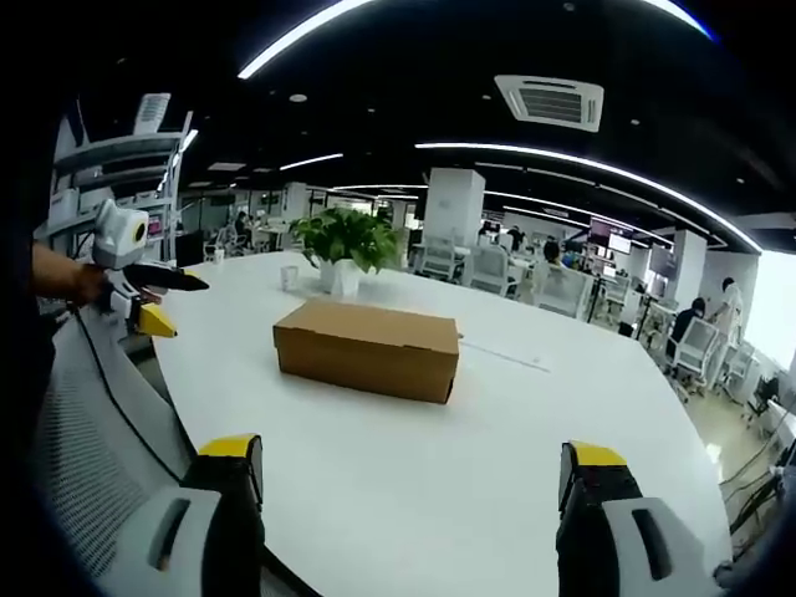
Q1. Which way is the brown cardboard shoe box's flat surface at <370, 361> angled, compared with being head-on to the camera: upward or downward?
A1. down

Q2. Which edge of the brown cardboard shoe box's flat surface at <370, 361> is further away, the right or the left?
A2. left

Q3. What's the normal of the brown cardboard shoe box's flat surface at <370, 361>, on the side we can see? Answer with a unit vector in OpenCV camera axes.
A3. [-0.16, 0.27, -0.95]

